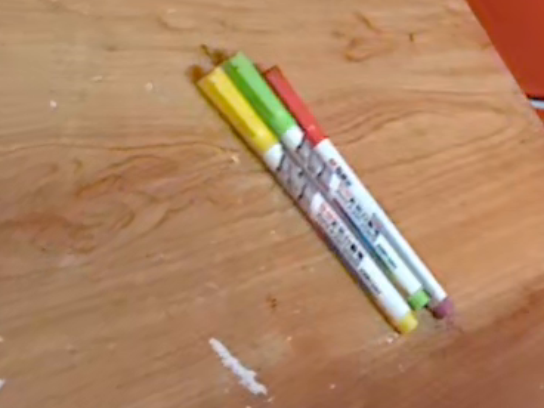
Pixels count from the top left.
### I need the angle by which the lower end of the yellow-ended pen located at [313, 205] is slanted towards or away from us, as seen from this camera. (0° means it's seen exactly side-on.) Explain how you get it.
Ends: lower [413, 328]; upper [204, 71]
Axis, upper to lower (right, down, forward): (0.64, 0.76, -0.08)
Result: 3 deg towards.

